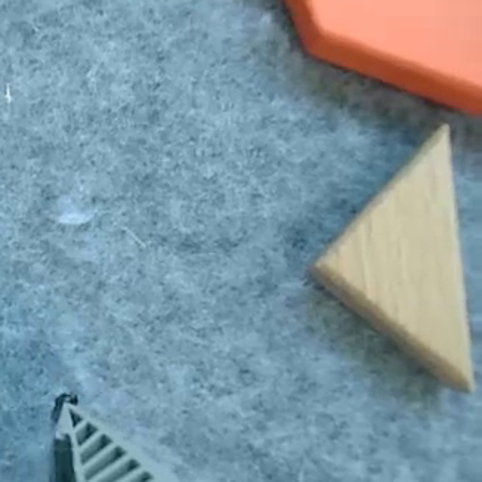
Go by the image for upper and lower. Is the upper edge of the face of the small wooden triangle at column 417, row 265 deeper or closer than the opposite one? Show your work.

Normal (right, down, forward): (0.20, -0.18, -0.96)
Result: deeper

